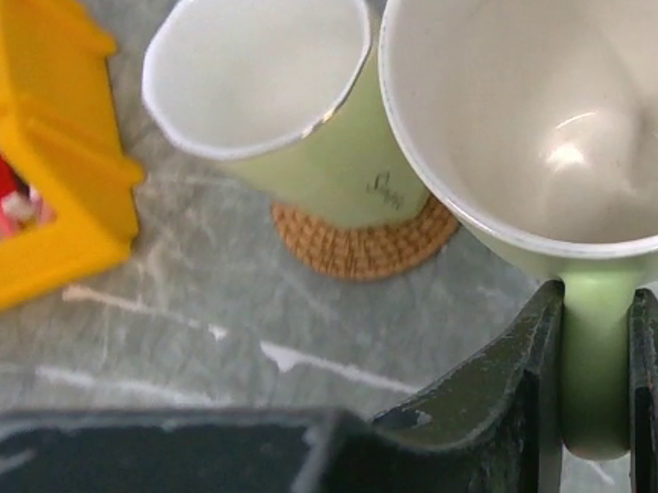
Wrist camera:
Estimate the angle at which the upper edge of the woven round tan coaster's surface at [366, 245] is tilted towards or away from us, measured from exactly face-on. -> 16° away
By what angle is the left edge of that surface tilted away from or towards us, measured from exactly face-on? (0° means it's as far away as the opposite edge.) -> 25° away
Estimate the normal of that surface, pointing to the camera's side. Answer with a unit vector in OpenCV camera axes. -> x=-0.45, y=-0.25, z=-0.86
